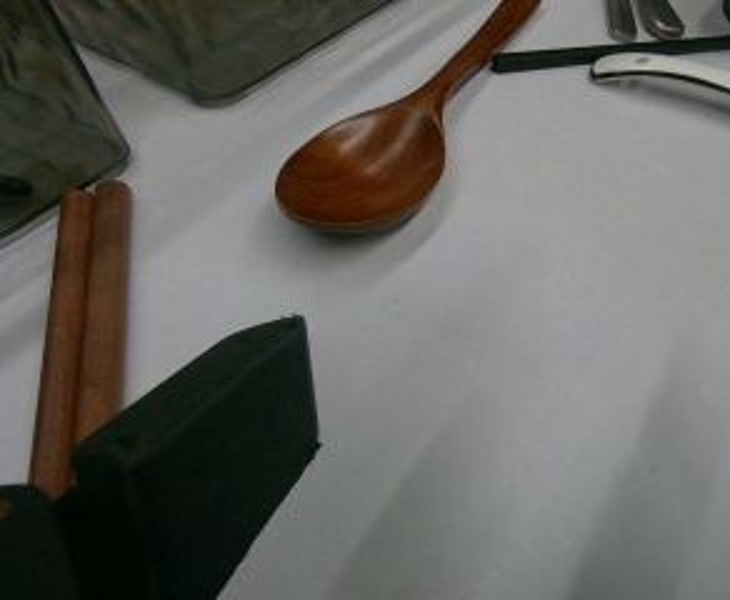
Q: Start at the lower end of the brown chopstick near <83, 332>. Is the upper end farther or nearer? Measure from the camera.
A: Farther.
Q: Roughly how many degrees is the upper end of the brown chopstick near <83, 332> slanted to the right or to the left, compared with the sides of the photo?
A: Right by 7°.
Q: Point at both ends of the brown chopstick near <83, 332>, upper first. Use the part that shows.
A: <101, 179> and <63, 495>
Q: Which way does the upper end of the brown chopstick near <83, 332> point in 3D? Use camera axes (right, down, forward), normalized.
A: [-0.16, -0.80, 0.58]
